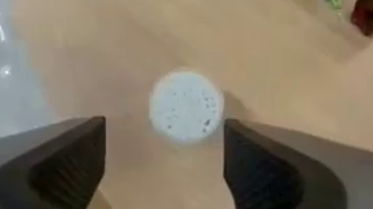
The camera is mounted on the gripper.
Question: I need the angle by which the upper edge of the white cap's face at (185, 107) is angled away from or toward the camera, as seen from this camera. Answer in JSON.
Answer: {"direction": "away", "degrees": 11}

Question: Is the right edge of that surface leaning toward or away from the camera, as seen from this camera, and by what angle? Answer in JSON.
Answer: {"direction": "away", "degrees": 3}

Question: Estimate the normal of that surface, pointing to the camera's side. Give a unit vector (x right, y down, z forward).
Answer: x=0.05, y=-0.20, z=-0.98

